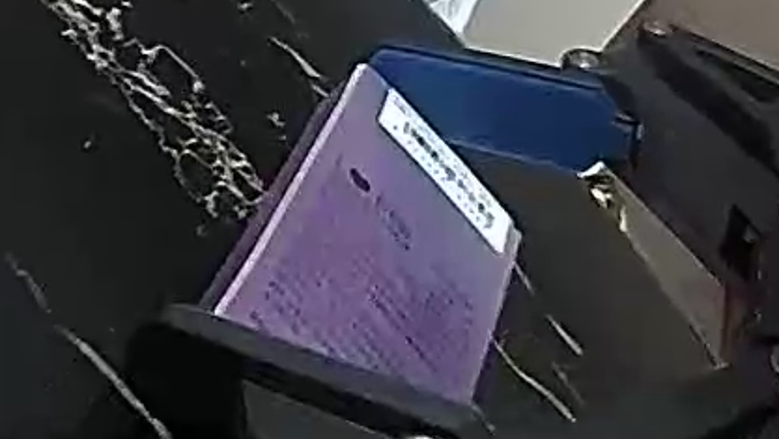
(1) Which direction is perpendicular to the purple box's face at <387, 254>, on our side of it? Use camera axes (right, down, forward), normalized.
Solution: (0.68, -0.51, -0.52)
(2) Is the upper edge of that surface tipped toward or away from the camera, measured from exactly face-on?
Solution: away from the camera
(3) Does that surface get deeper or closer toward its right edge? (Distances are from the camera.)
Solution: deeper
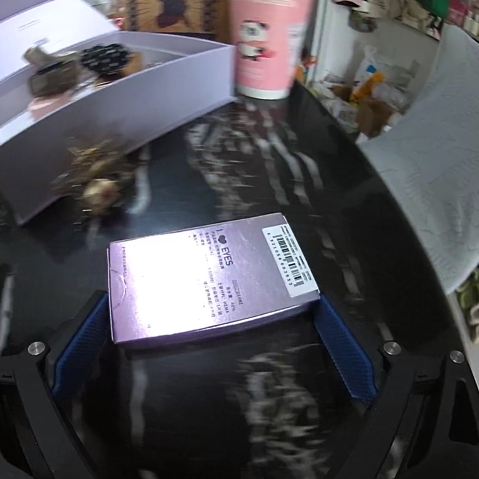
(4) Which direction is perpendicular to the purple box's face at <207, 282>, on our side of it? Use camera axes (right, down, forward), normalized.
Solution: (0.09, -0.54, -0.83)
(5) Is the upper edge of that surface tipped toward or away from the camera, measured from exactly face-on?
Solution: away from the camera
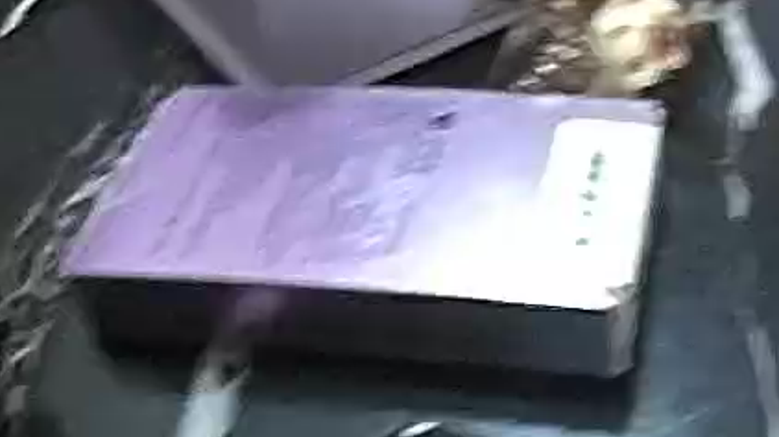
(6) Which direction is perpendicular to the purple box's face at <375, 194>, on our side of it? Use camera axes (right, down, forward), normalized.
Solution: (-0.17, -0.74, -0.65)
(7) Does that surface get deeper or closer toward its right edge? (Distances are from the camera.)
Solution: closer
